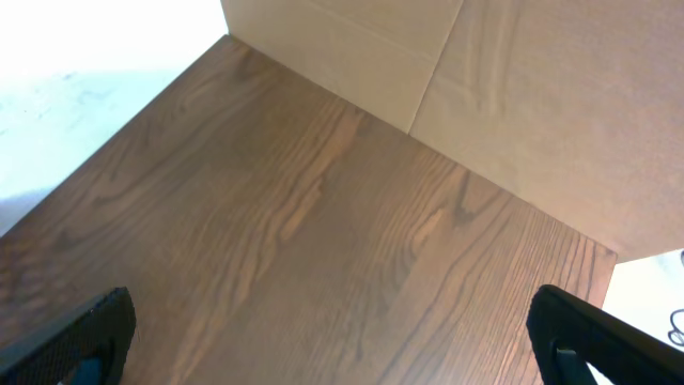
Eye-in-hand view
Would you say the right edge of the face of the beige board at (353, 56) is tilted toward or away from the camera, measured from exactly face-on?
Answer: Toward the camera.
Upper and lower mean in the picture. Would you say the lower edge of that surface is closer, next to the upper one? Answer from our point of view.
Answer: No.
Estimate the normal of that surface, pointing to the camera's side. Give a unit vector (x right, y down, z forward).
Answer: (-0.55, 0.76, -0.35)
